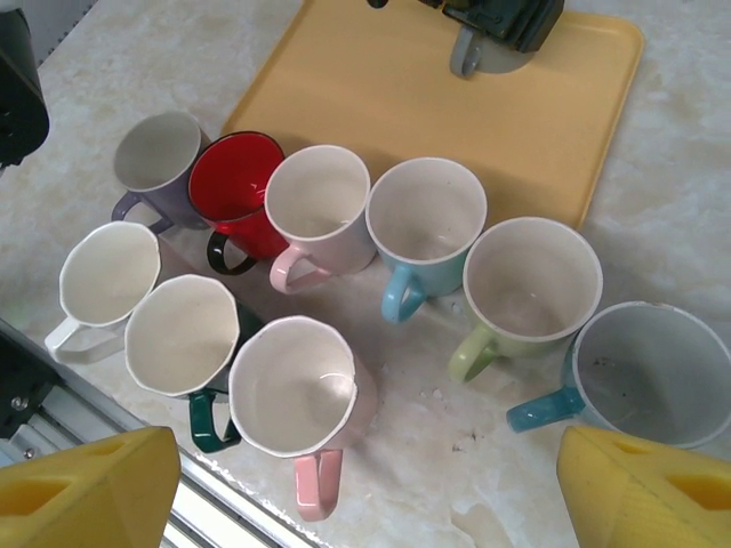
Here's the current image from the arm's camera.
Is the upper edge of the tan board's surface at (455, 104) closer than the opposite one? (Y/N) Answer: N
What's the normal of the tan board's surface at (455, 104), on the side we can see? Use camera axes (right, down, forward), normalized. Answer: x=-0.19, y=-0.37, z=-0.91
